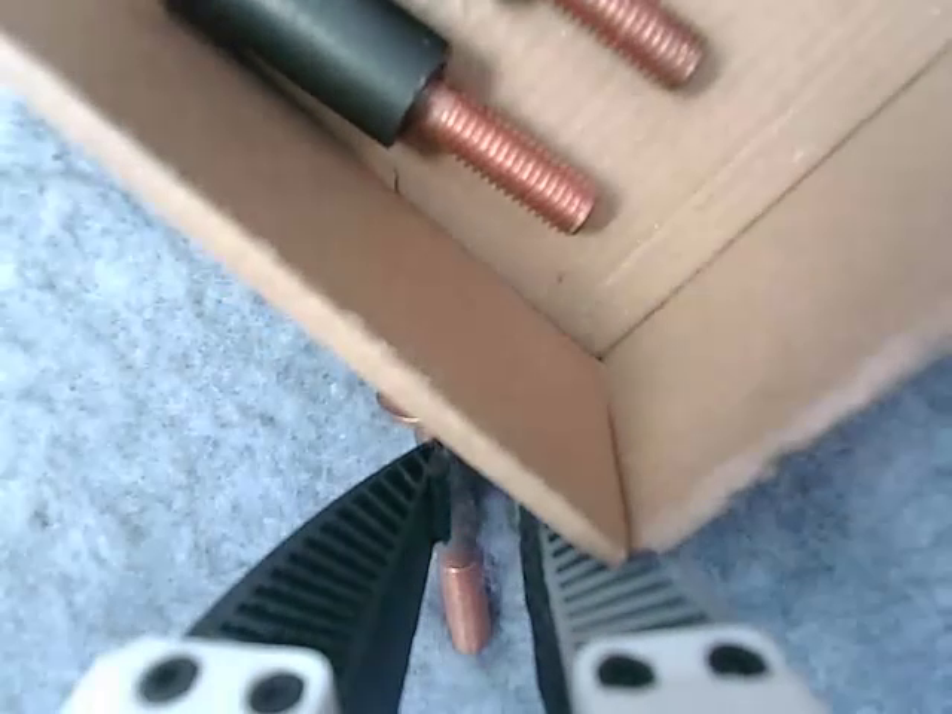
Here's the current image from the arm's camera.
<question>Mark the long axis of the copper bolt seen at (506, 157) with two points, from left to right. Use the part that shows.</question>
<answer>(420, 96) and (589, 215)</answer>
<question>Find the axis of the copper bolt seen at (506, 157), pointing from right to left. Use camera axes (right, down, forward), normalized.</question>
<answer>x=-0.83, y=-0.51, z=-0.23</answer>
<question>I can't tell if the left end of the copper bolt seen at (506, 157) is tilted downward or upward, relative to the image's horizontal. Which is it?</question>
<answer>Upward</answer>
